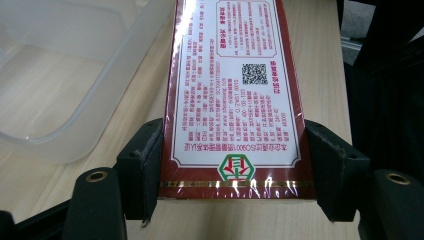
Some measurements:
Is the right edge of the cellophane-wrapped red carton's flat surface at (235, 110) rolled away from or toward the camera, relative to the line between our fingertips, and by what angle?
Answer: 0 degrees
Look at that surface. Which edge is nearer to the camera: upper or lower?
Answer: Lower
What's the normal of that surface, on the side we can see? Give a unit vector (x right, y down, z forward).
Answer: x=0.00, y=-0.39, z=-0.92
